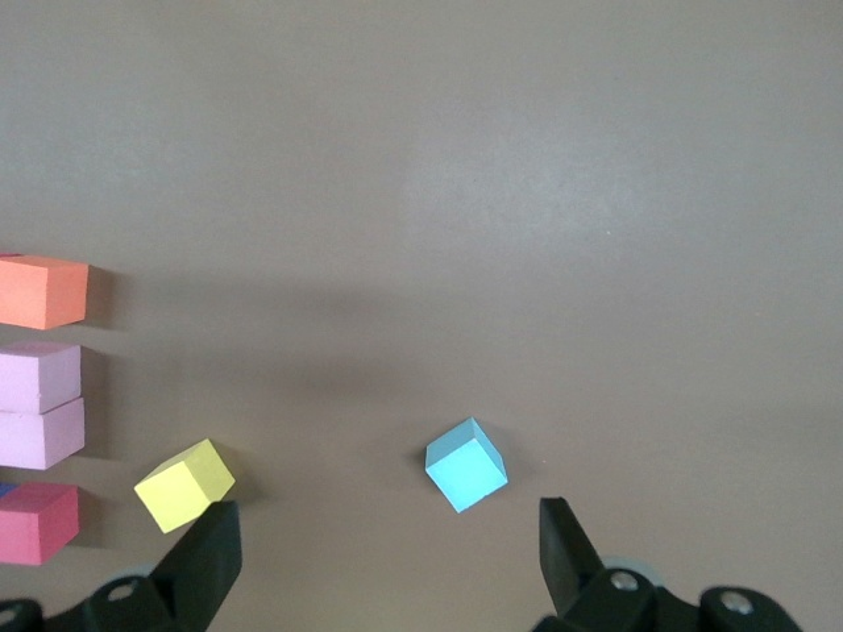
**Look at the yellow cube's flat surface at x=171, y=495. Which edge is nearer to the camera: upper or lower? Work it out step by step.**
Normal (right, down, forward): x=-0.02, y=0.18, z=-0.98
Result: upper

